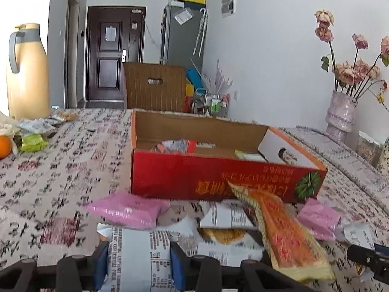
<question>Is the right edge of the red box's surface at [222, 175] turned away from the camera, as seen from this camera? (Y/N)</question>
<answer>Y</answer>
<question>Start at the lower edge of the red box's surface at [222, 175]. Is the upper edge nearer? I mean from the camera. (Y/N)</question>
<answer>Y</answer>
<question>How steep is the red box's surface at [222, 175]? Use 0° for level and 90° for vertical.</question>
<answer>87°</answer>
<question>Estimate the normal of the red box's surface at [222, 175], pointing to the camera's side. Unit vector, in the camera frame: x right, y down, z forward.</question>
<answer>[0.22, 0.41, -0.88]</answer>
